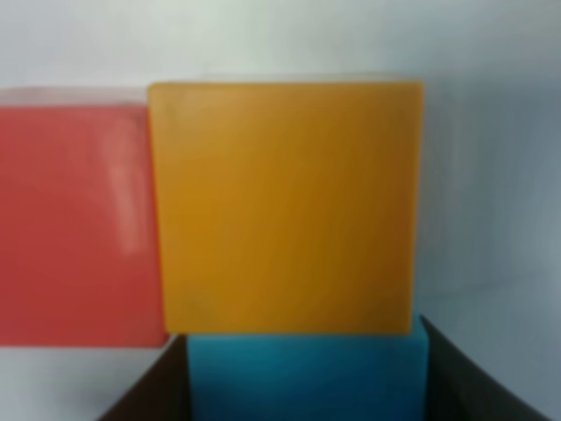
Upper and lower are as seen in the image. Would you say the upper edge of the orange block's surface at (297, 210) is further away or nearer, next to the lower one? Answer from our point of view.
nearer

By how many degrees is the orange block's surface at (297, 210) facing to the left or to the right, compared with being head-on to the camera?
0 deg

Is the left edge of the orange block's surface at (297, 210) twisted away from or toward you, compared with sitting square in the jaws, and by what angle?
away by 3 deg

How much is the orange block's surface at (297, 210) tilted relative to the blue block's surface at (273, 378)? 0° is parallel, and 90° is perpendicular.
6 deg

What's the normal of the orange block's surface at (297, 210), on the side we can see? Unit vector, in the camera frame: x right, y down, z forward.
[-0.03, 0.25, -0.97]

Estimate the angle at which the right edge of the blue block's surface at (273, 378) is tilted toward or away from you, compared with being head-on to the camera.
toward by 4 deg

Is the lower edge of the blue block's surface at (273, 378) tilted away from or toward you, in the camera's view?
away

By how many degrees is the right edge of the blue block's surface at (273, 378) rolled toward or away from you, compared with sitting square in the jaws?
toward by 4 deg

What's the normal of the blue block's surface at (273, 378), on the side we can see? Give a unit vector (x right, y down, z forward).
[-0.04, 0.35, -0.94]

